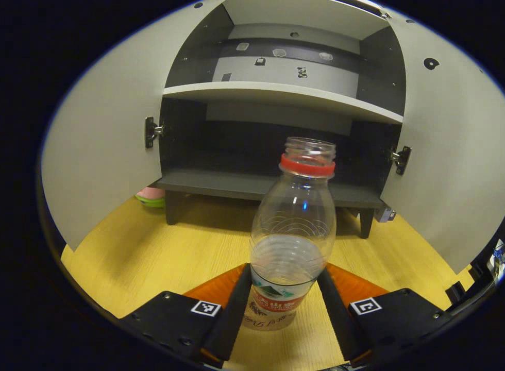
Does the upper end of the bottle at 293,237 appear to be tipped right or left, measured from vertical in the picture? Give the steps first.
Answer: Ends: upper 312,139; lower 268,332
Result: Right.
